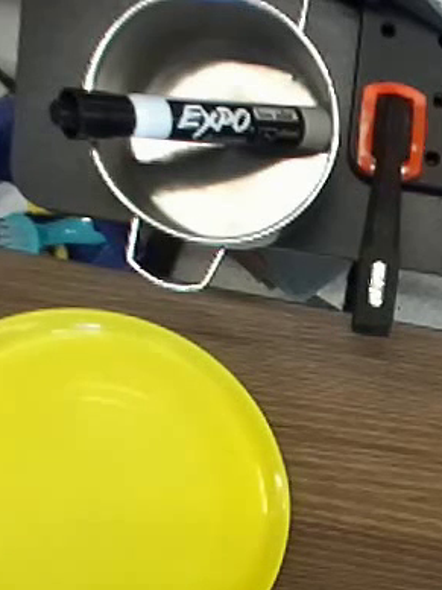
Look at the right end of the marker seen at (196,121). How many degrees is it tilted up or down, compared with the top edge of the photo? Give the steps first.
Ends: right (331,132); left (50,109)
Result: 5 degrees down

